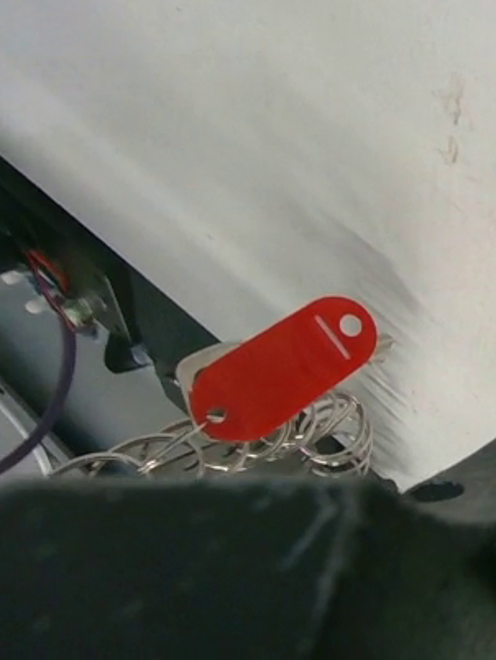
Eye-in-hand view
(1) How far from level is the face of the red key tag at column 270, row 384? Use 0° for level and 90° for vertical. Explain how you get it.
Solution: Normal (right, down, forward): [0.21, -0.01, -0.98]
Up: [-0.79, 0.53, -0.30]
Result: 83°
